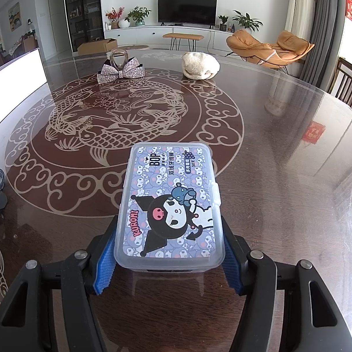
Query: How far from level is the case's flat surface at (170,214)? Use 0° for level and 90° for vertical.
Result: 3 deg
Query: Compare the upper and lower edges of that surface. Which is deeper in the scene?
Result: The upper edge
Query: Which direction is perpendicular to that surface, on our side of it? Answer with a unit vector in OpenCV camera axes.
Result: (0.02, -0.57, -0.82)
